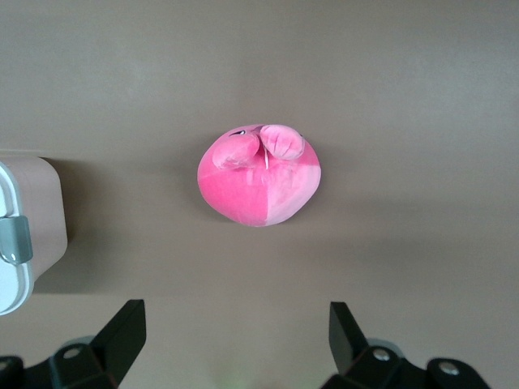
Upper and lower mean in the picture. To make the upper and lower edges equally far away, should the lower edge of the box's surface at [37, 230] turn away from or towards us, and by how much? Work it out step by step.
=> Normal (right, down, forward): x=0.98, y=-0.03, z=0.17
Result: turn it away from us by 3°
